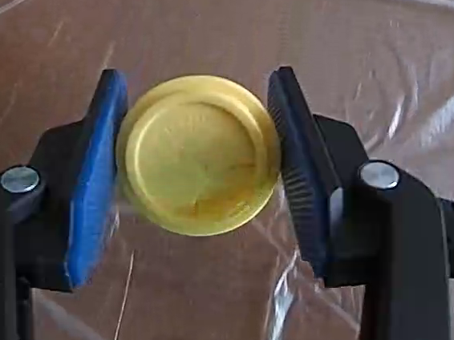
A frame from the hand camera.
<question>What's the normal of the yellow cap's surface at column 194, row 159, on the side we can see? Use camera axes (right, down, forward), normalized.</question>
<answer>[-0.01, 0.17, -0.99]</answer>
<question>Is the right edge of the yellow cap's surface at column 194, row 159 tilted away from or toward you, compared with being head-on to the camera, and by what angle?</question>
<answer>toward by 5°</answer>
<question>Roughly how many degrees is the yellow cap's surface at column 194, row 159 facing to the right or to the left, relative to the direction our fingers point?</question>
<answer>left by 5°</answer>
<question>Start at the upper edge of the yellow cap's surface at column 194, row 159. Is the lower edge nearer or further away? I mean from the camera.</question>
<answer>further away</answer>
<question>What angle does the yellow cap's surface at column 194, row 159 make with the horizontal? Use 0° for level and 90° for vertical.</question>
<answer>24°</answer>
